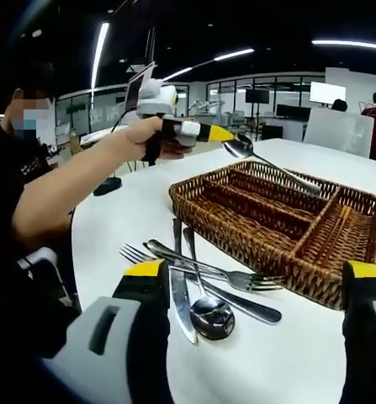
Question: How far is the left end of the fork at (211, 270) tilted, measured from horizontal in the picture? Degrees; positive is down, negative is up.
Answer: -19

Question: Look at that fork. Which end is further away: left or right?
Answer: the left end

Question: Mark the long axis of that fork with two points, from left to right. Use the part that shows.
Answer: (144, 242) and (282, 288)

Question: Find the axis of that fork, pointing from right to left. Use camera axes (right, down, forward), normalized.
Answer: x=-0.81, y=-0.18, z=0.55

